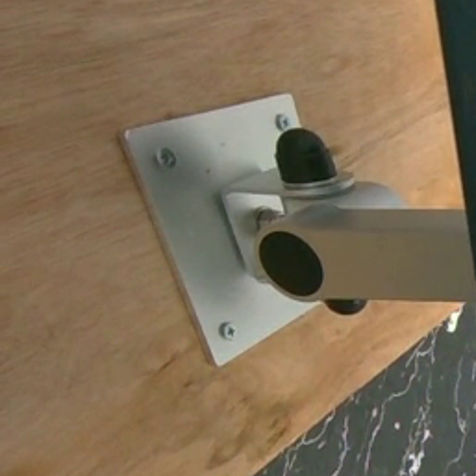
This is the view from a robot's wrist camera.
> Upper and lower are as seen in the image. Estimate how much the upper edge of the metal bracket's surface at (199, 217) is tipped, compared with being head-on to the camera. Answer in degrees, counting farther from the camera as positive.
4
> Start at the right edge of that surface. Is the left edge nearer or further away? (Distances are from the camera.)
Nearer.
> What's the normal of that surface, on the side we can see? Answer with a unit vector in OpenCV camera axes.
(0.77, -0.04, -0.64)
